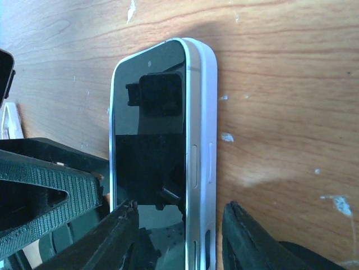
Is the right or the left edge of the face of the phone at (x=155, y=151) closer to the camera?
right
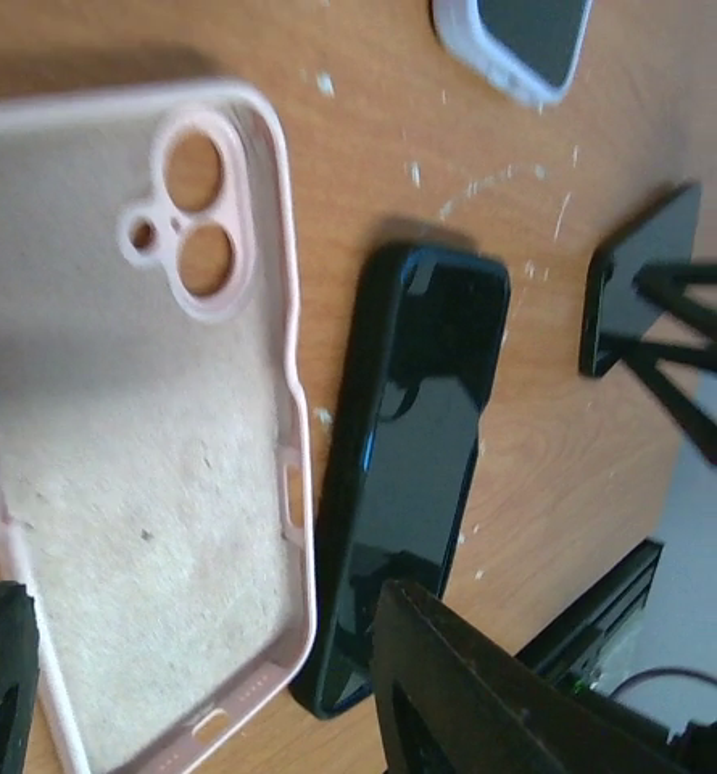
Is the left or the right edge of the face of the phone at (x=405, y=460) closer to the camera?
left
